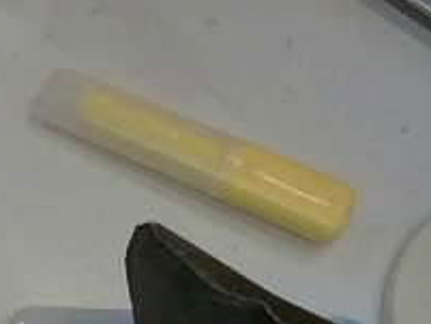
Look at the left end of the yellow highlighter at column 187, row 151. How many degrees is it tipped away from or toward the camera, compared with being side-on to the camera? Away from the camera by 7°.
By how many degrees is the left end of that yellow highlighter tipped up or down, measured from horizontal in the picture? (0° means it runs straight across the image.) Up by 24°.
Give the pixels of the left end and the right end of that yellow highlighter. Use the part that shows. column 40, row 87 and column 347, row 221
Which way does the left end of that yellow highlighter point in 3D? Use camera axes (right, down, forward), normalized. x=-0.91, y=-0.41, z=0.08
